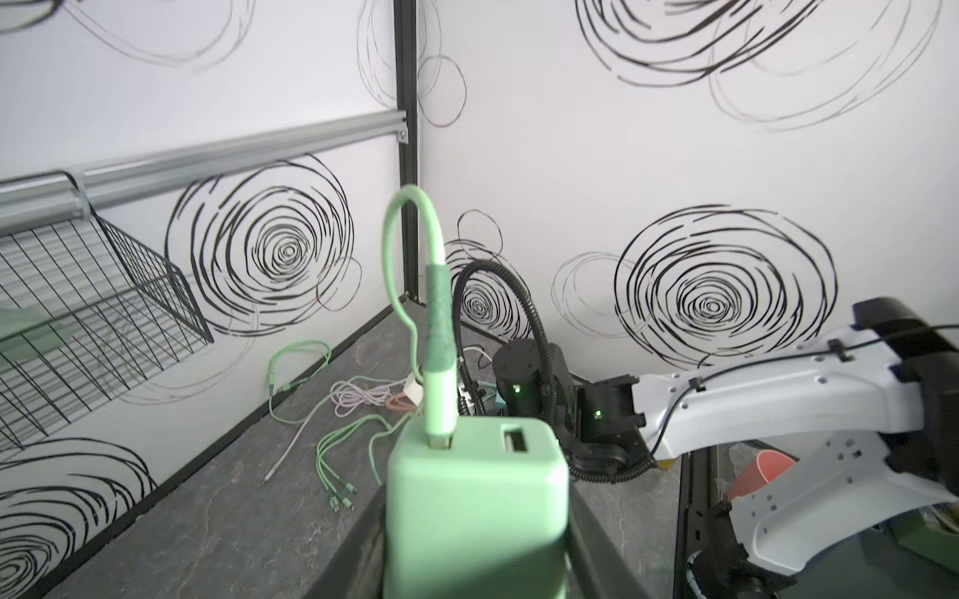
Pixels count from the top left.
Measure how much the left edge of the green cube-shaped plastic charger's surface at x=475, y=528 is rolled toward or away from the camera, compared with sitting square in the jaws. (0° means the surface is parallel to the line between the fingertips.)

Away by 1 degree.

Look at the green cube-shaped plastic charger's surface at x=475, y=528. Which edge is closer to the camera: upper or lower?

Upper.

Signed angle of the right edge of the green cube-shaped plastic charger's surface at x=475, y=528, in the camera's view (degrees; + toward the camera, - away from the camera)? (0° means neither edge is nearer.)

1

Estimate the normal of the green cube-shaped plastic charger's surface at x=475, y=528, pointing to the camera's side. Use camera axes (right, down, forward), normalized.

(0.00, 0.09, -1.00)

